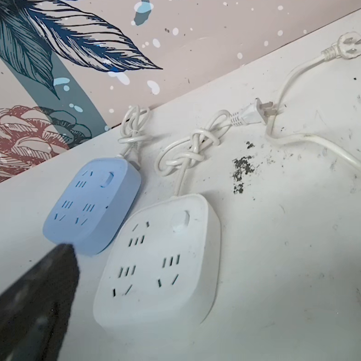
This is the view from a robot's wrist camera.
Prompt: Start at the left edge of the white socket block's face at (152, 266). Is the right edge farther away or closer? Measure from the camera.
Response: closer

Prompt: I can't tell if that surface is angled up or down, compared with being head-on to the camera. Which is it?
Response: up

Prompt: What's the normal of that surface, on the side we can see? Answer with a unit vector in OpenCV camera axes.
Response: x=-0.49, y=-0.63, z=-0.60

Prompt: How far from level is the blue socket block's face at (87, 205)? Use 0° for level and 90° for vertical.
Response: 7 degrees

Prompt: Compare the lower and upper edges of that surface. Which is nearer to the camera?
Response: the lower edge

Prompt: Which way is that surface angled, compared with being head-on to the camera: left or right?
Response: left

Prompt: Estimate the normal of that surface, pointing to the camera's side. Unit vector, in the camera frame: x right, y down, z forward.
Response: x=-0.53, y=-0.54, z=-0.65

